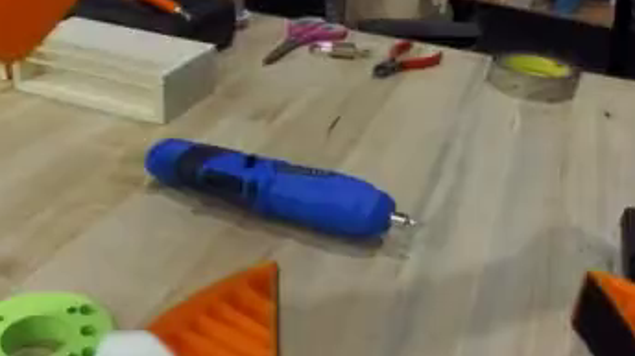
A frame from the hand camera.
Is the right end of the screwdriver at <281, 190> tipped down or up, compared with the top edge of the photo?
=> Down.
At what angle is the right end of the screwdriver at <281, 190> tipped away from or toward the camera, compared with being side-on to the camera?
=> Toward by 22°.
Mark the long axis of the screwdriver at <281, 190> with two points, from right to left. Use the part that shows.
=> <415, 226> and <147, 153>
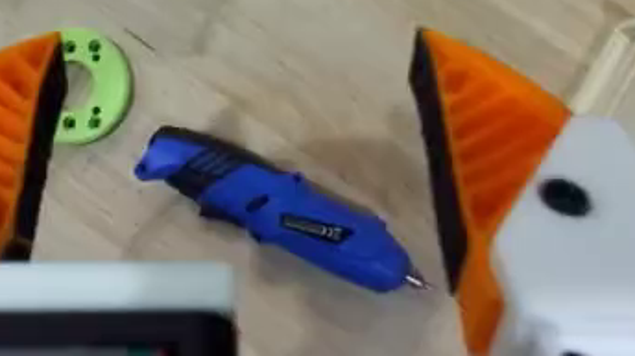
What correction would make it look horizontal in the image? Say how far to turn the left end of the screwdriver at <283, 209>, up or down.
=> Turn it down by 27°.
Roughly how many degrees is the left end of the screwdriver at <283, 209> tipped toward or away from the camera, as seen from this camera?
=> Toward by 3°.
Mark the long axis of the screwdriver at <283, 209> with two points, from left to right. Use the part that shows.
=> <149, 141> and <429, 285>
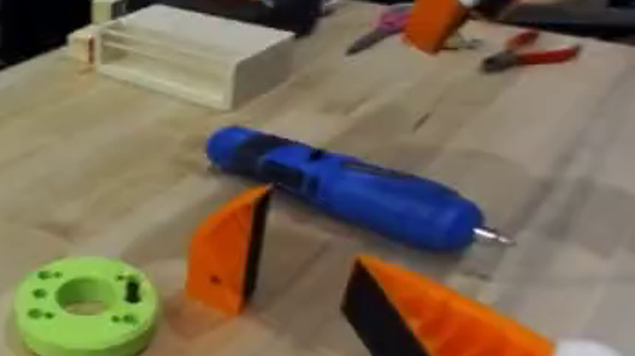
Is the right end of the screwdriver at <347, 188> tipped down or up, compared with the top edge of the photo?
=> Down.
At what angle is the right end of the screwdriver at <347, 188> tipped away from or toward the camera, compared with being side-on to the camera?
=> Toward by 22°.
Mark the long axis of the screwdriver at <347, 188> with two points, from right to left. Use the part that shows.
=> <509, 247> and <209, 138>
